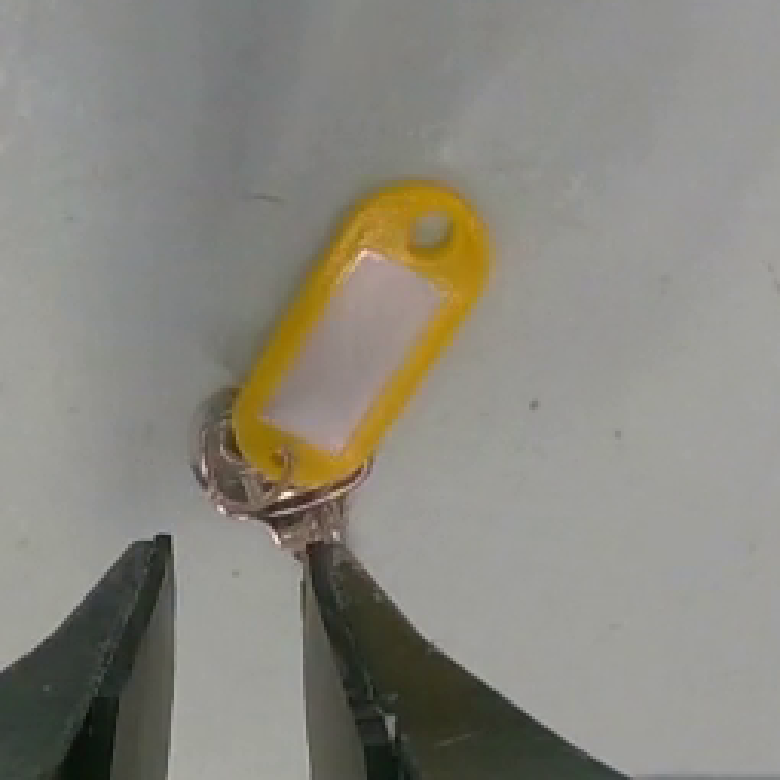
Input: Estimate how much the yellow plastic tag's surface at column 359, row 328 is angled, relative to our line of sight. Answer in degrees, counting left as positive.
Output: -7
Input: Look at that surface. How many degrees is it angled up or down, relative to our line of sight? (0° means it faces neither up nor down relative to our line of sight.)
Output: Down by 22 deg
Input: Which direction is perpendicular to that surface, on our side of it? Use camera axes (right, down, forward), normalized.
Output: [0.14, 0.42, -0.90]
